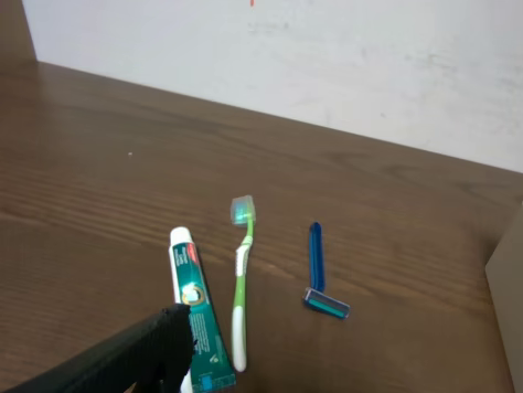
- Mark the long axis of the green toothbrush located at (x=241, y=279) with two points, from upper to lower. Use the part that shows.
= (x=247, y=195) and (x=235, y=372)
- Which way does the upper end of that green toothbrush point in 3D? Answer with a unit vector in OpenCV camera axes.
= (0.01, -0.57, 0.82)
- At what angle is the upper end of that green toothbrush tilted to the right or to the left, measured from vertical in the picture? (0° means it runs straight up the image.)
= 4° right.
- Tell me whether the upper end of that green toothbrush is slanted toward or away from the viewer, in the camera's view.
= Away.
